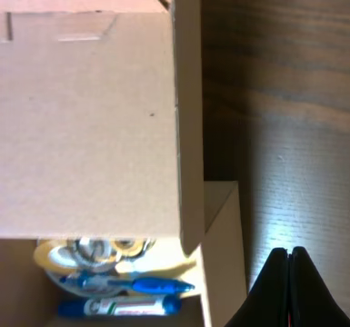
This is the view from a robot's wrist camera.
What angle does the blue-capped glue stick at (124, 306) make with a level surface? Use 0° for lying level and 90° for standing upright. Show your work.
Ends: right (180, 305); left (58, 309)
Axis, left to right (right, down, forward): [0.79, -0.16, -0.59]
Up: [-0.40, 0.30, -0.87]
Result: 8°.

